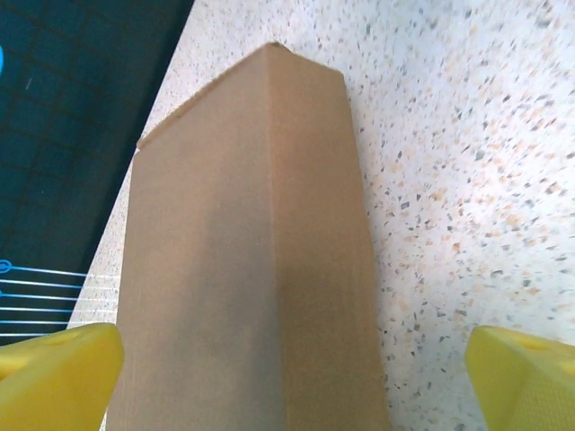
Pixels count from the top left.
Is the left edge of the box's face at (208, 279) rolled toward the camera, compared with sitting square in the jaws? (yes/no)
no
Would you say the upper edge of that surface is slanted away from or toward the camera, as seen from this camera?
away from the camera
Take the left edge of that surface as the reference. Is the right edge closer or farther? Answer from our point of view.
closer
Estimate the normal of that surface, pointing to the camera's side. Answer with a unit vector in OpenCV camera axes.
x=-0.67, y=-0.22, z=-0.71
